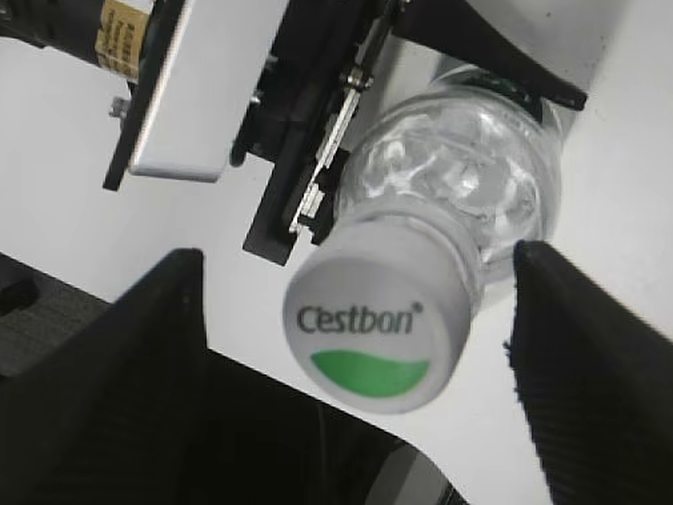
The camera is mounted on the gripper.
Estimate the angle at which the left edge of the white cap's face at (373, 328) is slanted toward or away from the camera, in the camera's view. 14° away from the camera.
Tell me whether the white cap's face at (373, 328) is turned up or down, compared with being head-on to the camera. Down.
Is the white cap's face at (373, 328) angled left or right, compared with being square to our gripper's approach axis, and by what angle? 16° left.
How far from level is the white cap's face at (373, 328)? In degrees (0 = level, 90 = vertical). 8°.
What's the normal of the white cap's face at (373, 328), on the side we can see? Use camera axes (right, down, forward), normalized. (-0.27, 0.31, -0.91)
